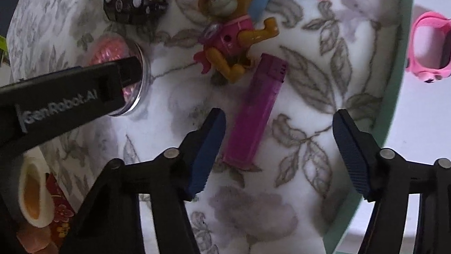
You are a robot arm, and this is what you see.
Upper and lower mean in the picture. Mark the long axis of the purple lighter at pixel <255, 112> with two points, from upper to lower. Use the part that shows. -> <276, 57> and <234, 166>
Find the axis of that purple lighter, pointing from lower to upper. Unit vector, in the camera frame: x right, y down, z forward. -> x=0.35, y=-0.92, z=-0.18
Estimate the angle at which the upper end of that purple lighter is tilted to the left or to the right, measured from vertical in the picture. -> To the right by 21°.
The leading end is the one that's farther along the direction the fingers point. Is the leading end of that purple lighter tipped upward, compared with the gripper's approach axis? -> Yes.
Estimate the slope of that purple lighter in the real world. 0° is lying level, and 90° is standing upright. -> 1°.
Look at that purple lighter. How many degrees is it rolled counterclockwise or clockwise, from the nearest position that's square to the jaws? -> Clockwise by 23°.
